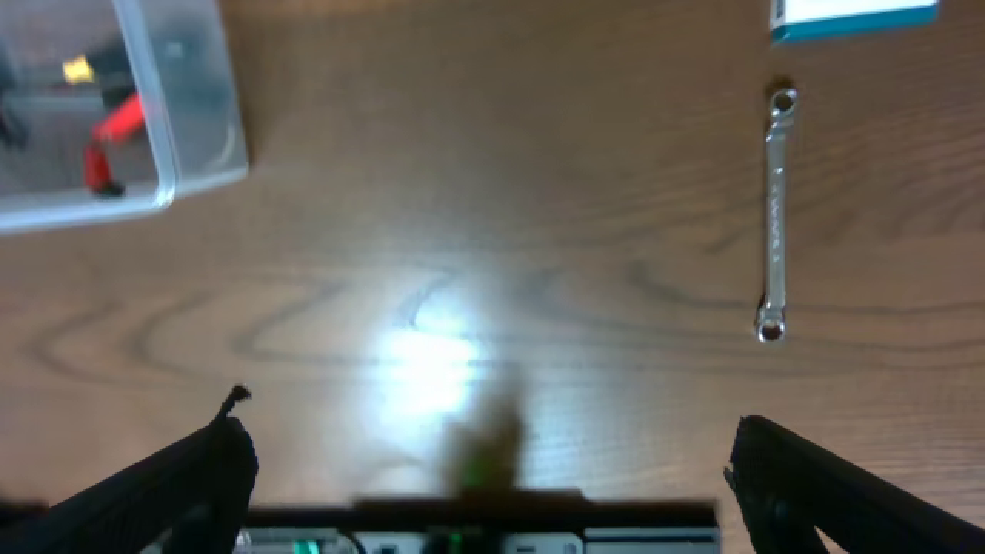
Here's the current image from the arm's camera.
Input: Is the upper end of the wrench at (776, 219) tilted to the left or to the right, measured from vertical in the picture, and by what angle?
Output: to the right by 1 degree
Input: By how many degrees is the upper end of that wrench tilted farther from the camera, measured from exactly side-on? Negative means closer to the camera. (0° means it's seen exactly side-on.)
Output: -10
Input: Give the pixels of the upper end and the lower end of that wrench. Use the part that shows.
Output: (778, 90) and (774, 343)
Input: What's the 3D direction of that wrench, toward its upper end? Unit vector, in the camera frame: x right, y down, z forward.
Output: [-0.11, -0.96, -0.24]
